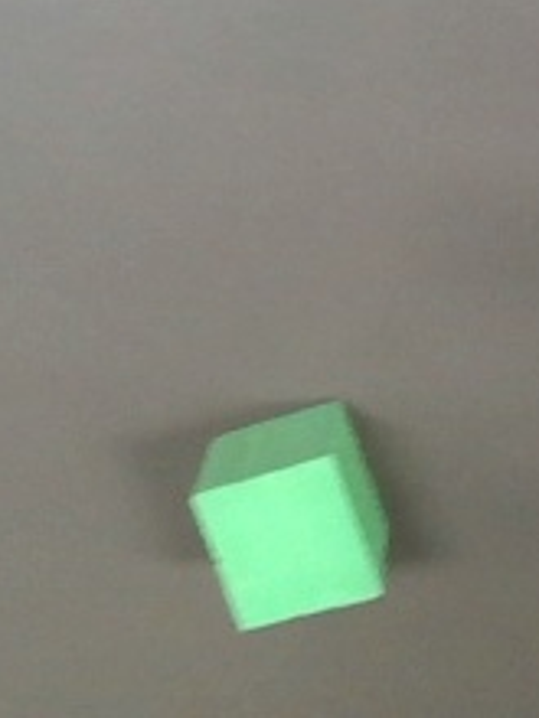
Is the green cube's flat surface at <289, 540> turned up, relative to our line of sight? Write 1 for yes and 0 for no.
0
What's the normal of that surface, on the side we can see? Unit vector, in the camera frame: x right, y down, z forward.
(-0.09, 0.32, -0.94)
